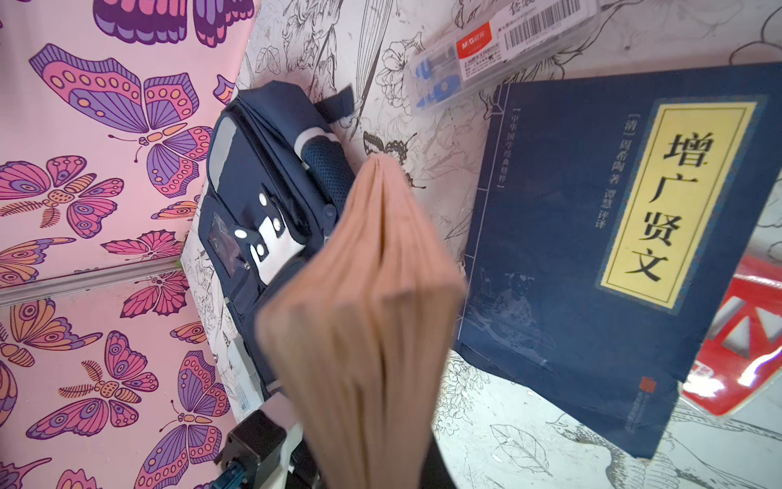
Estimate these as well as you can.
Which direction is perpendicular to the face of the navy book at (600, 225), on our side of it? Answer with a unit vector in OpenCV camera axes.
[-0.68, 0.12, -0.73]
